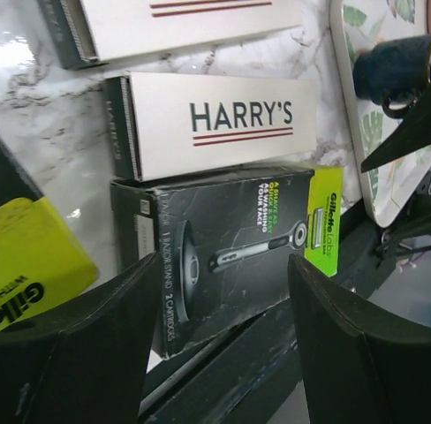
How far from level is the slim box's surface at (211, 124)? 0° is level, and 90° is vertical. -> 2°
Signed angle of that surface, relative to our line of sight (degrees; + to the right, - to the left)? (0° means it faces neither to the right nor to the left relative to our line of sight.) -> 39
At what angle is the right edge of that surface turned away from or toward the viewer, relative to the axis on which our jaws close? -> Away from the viewer by 44°
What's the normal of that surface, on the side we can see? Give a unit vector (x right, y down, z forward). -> (0.64, 0.13, -0.76)
